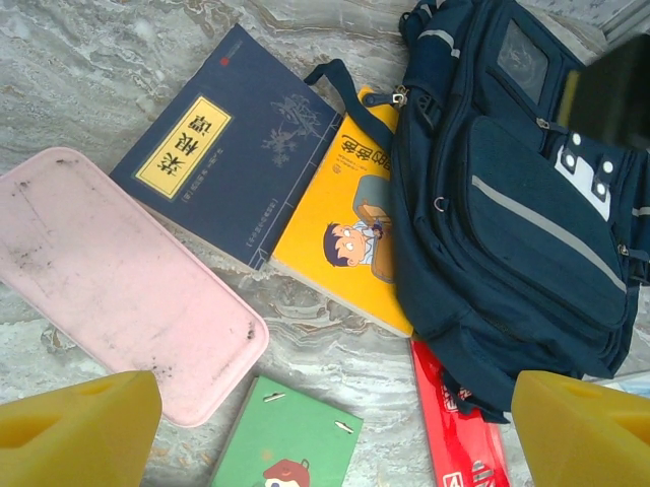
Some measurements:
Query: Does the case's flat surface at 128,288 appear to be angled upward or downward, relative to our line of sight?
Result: upward
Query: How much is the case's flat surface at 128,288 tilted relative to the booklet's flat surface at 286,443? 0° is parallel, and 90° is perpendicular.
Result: 2°
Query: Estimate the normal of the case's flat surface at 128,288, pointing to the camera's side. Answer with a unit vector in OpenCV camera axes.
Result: [0.39, -0.29, -0.88]
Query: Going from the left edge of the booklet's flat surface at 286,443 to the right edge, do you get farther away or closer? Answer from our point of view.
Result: farther away
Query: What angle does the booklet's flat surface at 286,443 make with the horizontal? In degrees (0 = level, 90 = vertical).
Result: 4°
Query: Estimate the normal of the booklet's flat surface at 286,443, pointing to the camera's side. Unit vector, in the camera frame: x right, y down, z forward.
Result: [0.37, -0.26, -0.89]
